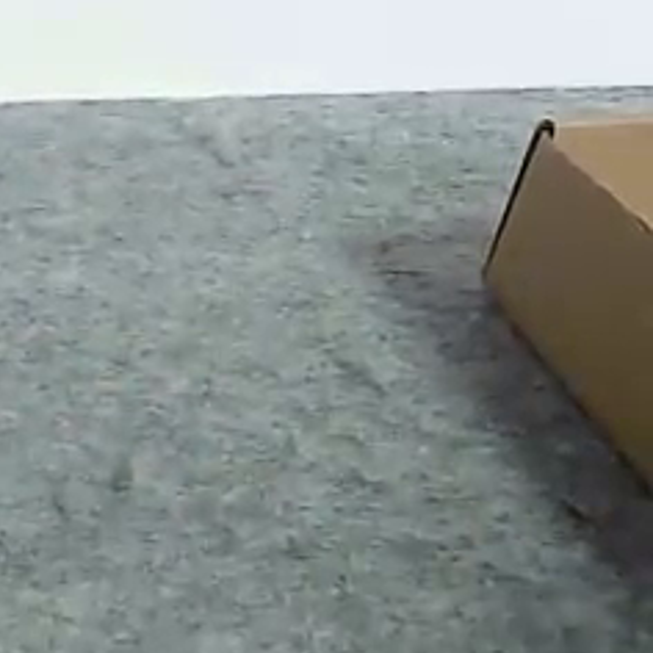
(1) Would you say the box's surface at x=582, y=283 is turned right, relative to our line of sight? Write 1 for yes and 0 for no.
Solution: 0
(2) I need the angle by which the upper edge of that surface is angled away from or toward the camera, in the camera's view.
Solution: 3° toward
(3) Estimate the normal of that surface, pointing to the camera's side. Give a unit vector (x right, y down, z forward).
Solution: (-0.92, 0.04, -0.40)
